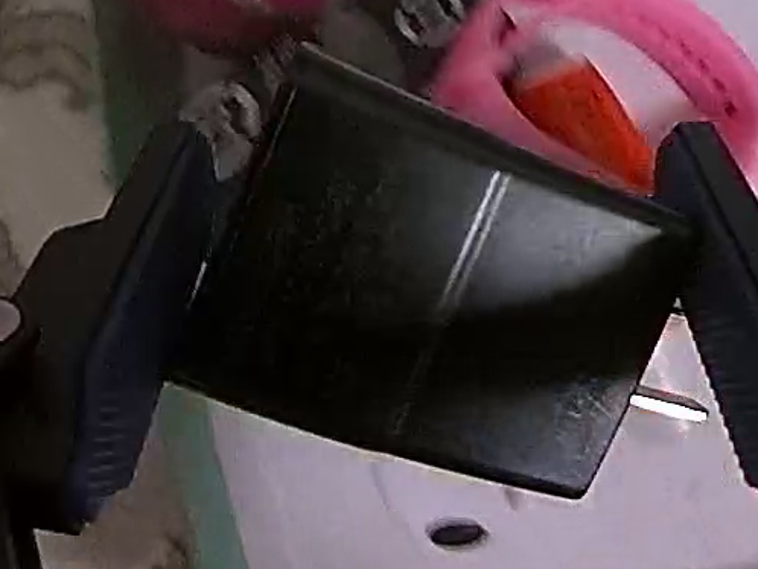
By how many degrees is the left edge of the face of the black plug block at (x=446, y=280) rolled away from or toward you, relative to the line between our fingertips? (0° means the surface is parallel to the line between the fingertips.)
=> 10 degrees toward me
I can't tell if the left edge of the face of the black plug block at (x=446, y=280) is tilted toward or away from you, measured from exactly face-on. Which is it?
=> toward me
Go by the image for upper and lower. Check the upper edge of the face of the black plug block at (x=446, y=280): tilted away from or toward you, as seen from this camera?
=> toward me
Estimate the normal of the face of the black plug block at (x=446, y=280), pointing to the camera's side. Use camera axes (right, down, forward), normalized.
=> (0.13, 0.20, -0.97)
